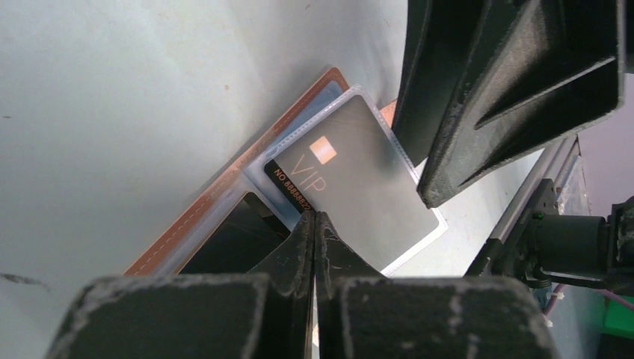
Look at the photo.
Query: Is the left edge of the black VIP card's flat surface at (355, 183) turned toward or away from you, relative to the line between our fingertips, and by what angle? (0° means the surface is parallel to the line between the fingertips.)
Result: 13 degrees toward me
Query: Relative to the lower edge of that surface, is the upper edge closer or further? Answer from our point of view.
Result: closer
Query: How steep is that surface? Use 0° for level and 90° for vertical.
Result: 31 degrees
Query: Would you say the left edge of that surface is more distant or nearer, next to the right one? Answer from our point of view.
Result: nearer
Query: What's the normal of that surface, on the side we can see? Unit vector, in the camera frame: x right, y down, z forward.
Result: [0.22, 0.25, -0.94]
